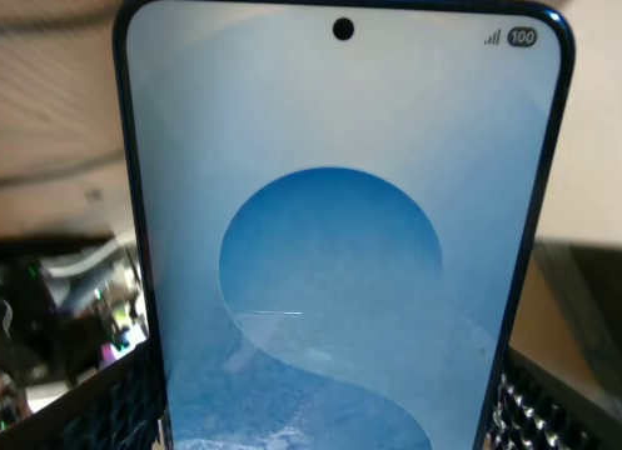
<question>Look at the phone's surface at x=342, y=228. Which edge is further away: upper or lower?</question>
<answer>lower</answer>
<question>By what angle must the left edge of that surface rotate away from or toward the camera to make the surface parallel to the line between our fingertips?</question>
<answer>turn it 2 deg toward the camera</answer>
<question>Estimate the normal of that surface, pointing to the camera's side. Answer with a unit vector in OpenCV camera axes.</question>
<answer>[-0.08, 0.32, -0.94]</answer>
